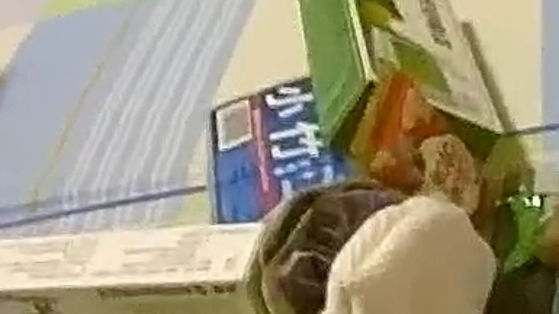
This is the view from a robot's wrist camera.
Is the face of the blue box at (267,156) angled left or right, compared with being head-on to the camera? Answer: Left
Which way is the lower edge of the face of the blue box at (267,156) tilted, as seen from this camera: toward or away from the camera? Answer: Toward
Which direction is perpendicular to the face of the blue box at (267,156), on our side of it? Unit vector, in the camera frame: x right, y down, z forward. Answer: (-0.36, -0.73, -0.59)
